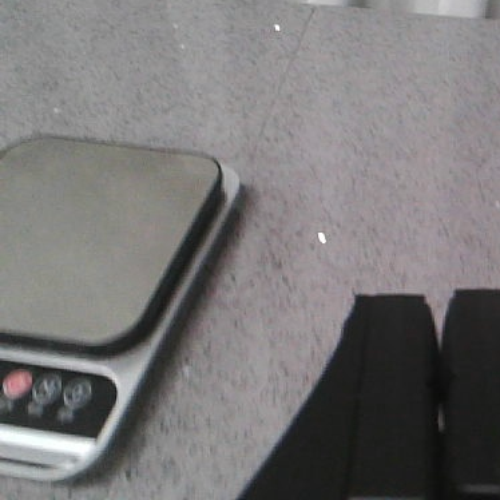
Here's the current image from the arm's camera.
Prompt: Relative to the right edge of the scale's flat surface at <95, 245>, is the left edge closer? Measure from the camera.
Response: No

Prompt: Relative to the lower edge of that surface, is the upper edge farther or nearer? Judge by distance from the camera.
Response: Farther

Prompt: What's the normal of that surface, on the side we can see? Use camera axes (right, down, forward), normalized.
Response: x=-0.12, y=-0.64, z=-0.76

